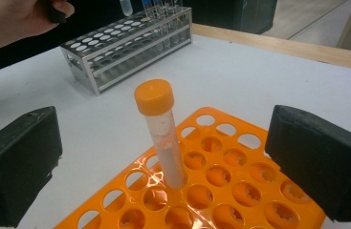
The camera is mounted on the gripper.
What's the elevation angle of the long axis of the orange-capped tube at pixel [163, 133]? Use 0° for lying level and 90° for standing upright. 85°
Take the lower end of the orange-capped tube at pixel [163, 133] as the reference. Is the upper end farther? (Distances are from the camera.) nope
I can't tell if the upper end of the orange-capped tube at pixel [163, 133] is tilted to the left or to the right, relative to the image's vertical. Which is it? left
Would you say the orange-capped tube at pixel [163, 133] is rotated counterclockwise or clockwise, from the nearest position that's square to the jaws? CCW
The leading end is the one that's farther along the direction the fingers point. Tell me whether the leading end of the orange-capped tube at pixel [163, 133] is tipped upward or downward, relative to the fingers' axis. down
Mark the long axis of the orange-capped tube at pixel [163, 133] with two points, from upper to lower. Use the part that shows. [148, 80] and [178, 188]
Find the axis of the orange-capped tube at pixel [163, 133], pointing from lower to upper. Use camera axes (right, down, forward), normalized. [-0.16, -0.76, -0.63]
